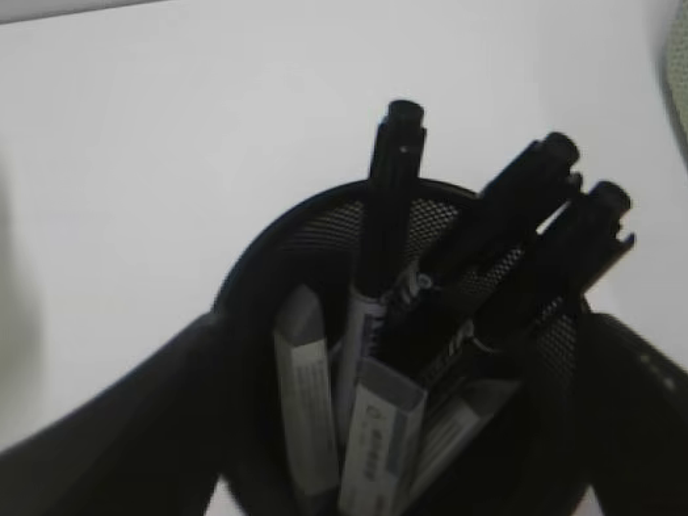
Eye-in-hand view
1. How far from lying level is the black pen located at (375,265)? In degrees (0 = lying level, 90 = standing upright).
50°.
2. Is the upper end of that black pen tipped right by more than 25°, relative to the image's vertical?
No.
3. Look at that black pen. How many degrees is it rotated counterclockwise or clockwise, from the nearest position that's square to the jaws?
12° clockwise.
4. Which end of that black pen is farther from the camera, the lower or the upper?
Lower.
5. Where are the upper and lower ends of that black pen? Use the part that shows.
(414,102) and (332,440)
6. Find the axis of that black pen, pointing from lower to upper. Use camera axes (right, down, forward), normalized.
[0.17, -0.82, -0.55]
